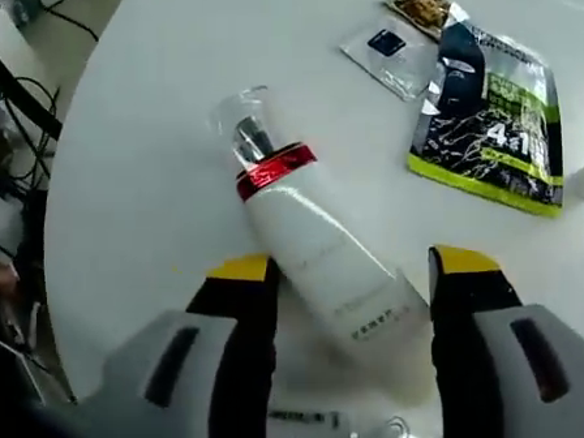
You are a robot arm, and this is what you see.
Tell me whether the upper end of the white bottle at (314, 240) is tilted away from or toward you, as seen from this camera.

Away

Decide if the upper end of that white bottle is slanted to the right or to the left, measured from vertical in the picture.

Left

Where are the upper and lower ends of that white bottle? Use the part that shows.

(234, 95) and (414, 369)

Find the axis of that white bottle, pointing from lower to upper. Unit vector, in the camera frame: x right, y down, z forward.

(-0.49, -0.84, 0.25)

